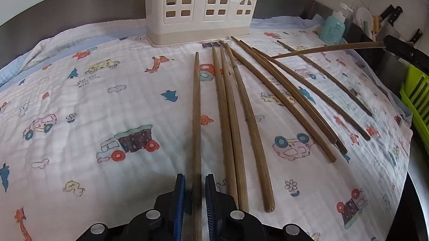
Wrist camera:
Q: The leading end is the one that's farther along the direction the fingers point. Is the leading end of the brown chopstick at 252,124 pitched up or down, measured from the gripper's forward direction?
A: up
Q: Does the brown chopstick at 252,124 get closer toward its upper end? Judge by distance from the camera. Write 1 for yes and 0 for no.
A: 0
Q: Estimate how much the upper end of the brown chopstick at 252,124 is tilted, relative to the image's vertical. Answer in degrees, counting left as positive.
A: 15
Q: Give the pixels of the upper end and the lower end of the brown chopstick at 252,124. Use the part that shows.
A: 224,39 and 270,211
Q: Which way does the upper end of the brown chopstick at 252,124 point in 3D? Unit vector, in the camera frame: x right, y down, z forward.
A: (-0.10, -0.78, 0.62)
